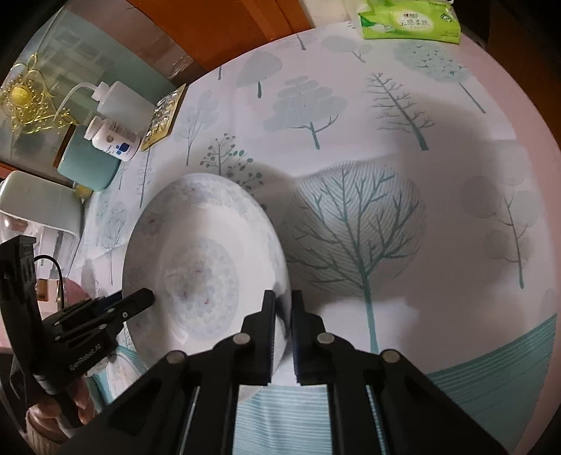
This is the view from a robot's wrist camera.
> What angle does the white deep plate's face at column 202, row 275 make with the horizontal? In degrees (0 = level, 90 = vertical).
2 degrees.
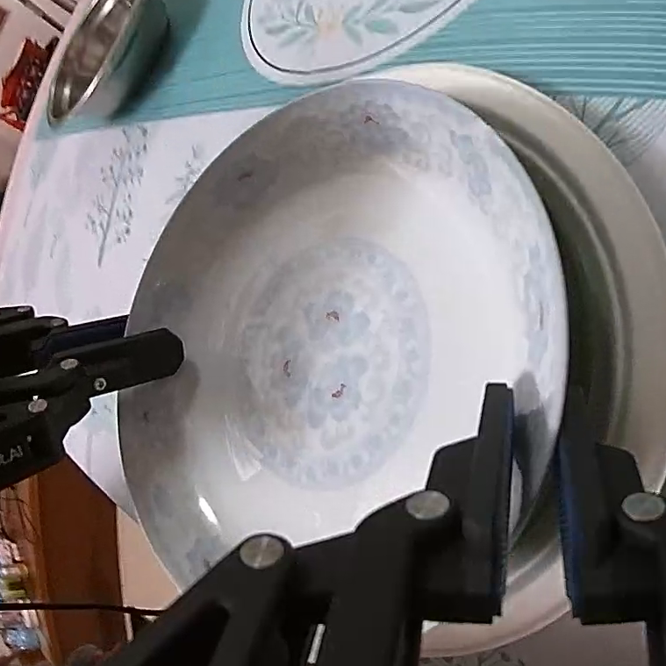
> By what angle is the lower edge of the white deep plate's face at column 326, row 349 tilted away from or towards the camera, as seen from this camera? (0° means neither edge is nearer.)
8 degrees towards.
